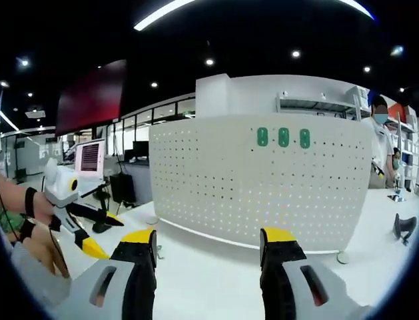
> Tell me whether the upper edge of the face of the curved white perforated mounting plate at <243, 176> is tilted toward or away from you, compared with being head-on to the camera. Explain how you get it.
Normal (right, down, forward): x=-0.46, y=0.10, z=-0.88
Result: Toward.
